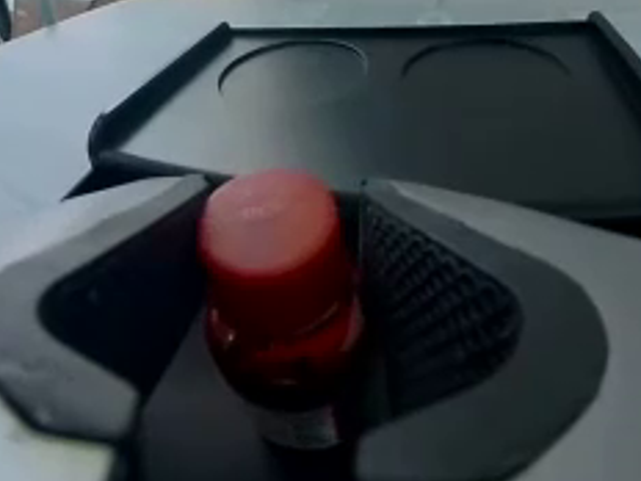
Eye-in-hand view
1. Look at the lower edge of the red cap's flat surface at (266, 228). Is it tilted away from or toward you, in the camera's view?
toward
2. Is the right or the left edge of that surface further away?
left
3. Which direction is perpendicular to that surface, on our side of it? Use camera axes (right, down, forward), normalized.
(-0.10, -0.43, -0.89)
